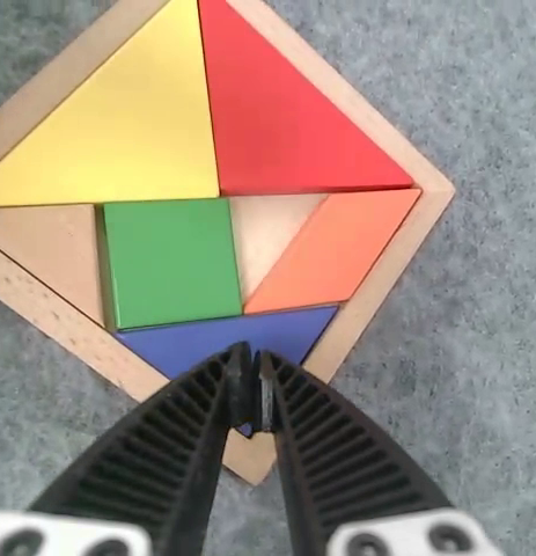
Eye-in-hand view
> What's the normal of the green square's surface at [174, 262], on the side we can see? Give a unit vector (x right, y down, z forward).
x=0.29, y=-0.13, z=-0.95
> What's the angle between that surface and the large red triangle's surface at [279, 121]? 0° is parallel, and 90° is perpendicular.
1 deg.
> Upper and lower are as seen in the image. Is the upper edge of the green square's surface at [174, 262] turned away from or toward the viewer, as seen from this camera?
Away from the viewer.
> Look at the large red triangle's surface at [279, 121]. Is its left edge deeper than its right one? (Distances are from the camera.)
No.
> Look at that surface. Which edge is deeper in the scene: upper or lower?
The upper edge.
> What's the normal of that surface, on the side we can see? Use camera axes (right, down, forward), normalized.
x=0.27, y=-0.14, z=-0.95
